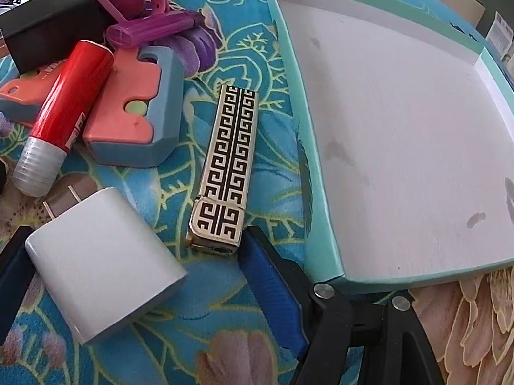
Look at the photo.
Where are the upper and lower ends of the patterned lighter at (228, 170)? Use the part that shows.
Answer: (240, 87) and (212, 253)
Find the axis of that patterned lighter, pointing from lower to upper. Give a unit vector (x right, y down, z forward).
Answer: x=0.09, y=-0.86, z=0.50
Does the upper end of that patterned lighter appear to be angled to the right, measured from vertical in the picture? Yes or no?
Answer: Yes.
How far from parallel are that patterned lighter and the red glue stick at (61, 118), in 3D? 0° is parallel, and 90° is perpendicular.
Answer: 23°.
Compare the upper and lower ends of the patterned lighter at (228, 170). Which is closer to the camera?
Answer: The lower end.
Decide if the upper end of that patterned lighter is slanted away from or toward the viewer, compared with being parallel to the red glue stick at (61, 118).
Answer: Away from the viewer.
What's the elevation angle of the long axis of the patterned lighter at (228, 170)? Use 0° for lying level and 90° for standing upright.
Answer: 3°.
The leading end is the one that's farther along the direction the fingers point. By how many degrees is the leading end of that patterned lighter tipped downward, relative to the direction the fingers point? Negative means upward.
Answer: -41
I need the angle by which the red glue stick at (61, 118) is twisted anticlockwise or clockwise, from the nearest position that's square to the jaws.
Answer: 26° clockwise.
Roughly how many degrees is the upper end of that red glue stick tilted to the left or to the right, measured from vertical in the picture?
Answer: 27° to the right.
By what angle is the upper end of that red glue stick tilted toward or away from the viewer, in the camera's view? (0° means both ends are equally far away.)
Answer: 10° away from the viewer.
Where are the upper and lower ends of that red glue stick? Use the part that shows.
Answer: (100, 44) and (25, 194)
